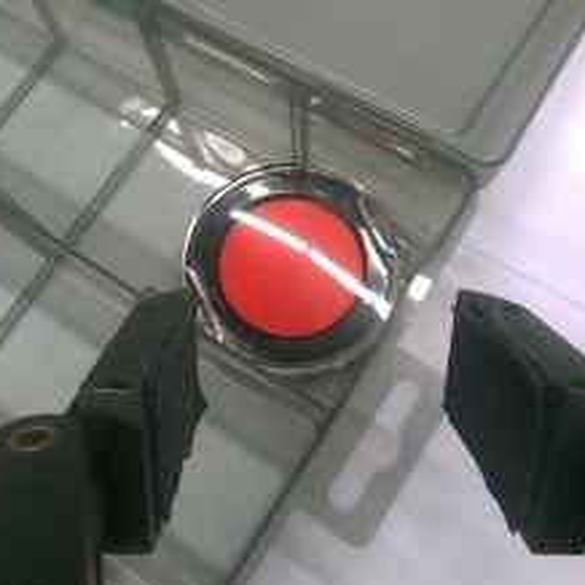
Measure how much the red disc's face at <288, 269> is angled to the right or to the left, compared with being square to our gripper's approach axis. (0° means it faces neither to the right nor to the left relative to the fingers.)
1 degree left
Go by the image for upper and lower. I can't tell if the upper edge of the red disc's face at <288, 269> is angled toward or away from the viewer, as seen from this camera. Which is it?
away
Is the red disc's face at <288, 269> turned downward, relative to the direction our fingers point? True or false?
false
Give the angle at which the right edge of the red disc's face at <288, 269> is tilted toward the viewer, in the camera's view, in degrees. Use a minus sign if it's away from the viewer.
-1
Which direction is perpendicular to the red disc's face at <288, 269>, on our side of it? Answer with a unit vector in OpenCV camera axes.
[0.02, -0.25, -0.97]
